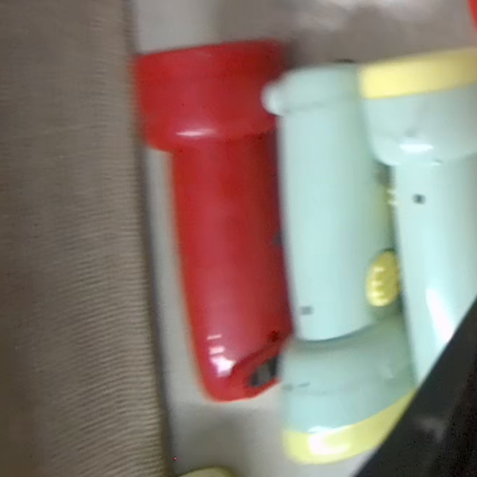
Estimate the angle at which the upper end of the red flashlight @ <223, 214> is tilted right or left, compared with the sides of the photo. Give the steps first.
Ends: upper <203, 45>; lower <245, 399>
Result: 7° left
